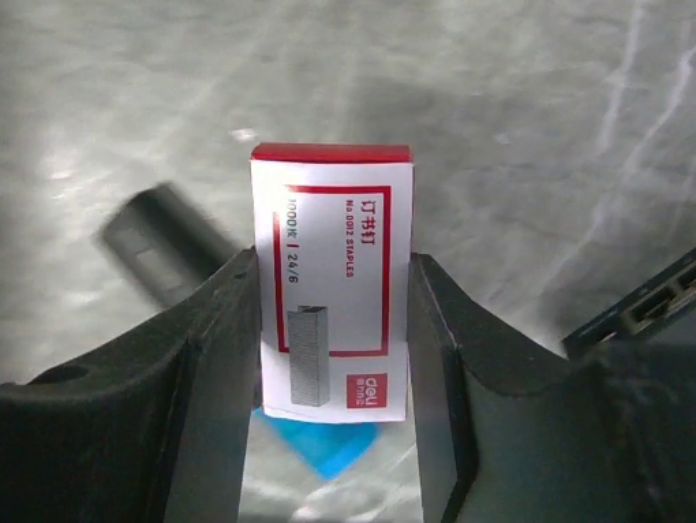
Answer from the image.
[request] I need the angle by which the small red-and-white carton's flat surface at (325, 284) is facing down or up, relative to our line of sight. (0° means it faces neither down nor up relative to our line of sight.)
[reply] 26° down
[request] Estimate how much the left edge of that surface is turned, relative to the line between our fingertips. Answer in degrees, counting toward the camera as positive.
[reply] -1
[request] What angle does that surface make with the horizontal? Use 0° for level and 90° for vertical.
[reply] 9°
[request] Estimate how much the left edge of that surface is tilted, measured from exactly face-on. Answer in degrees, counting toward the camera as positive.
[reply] -5
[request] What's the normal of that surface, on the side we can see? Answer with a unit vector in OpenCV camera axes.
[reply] (-0.05, 0.41, -0.91)
